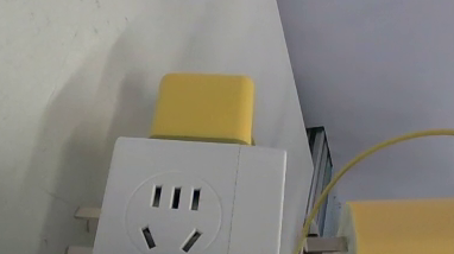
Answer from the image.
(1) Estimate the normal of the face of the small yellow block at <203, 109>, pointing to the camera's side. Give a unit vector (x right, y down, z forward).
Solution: [0.00, -0.59, -0.81]
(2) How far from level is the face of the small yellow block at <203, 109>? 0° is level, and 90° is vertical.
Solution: 69°.
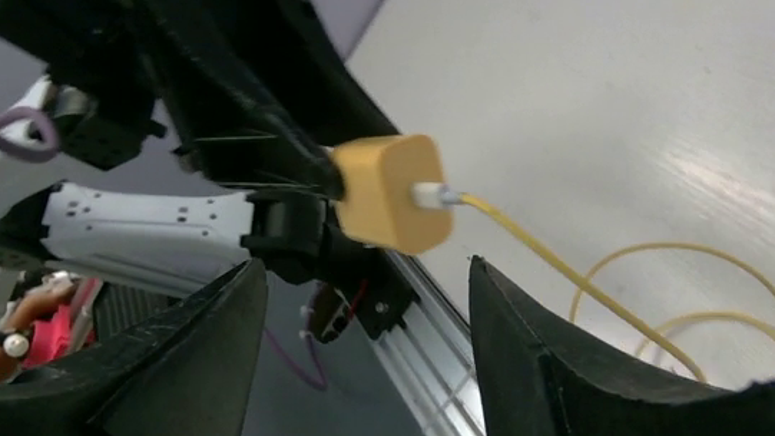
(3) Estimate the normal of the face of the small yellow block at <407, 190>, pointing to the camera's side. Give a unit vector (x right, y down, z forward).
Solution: [0.47, 0.09, -0.88]
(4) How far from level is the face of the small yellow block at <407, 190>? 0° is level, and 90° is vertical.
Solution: 80°.
